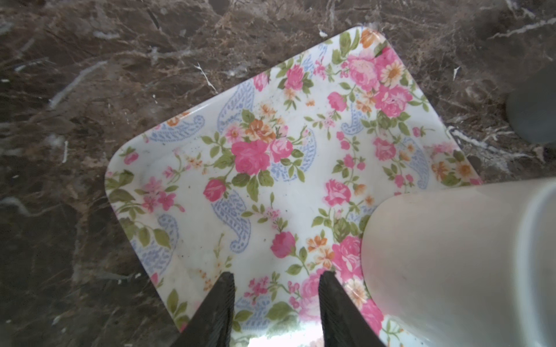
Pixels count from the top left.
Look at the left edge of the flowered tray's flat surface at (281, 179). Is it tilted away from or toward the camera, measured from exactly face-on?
toward

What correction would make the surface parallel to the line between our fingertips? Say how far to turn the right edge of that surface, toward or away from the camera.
turn it toward the camera by 9°

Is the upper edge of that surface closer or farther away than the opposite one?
farther away

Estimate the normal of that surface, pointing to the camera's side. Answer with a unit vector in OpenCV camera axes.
x=0.18, y=-0.19, z=-0.97

